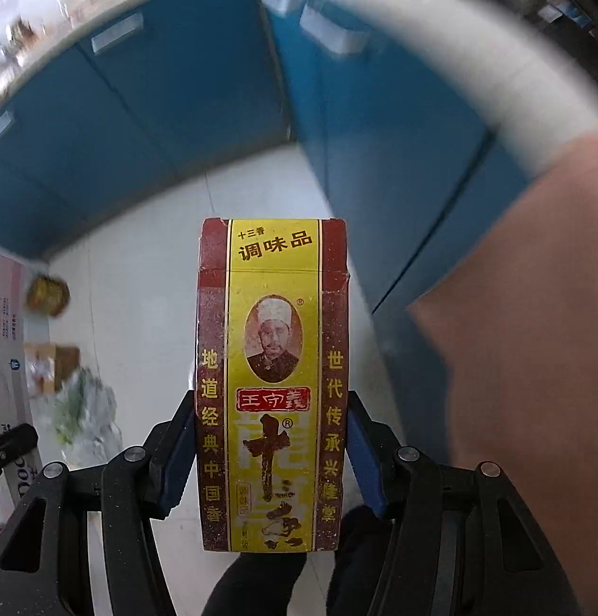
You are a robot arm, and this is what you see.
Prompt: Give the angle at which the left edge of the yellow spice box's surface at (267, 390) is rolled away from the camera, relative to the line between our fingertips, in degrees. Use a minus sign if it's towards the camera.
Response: 0

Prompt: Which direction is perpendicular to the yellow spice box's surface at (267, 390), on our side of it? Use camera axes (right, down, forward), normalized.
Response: x=0.10, y=-0.15, z=-0.98

